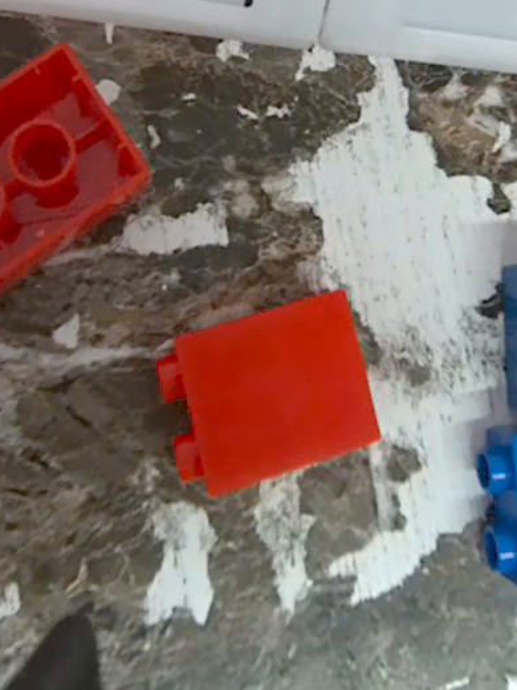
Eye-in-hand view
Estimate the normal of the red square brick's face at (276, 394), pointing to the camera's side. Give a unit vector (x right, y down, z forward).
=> x=0.12, y=-0.02, z=-0.99
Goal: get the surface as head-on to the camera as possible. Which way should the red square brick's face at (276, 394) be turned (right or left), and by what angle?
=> turn it left by 8°
